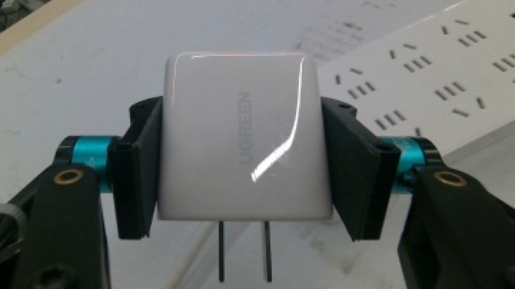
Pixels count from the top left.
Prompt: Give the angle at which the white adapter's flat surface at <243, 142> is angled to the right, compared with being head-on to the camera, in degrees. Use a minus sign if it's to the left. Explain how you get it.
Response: Normal (right, down, forward): (0.09, -0.10, -0.99)
Result: 3

